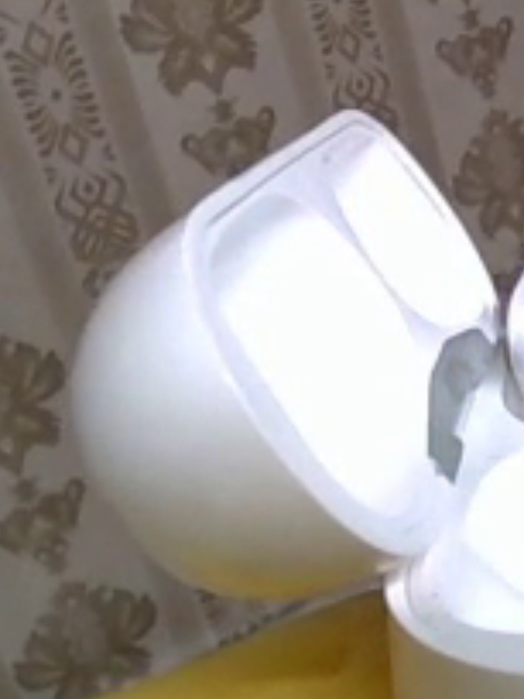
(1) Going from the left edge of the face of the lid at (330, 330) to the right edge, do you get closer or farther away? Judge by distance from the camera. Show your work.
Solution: Normal (right, down, forward): (0.76, -0.52, -0.38)
Result: Farther away
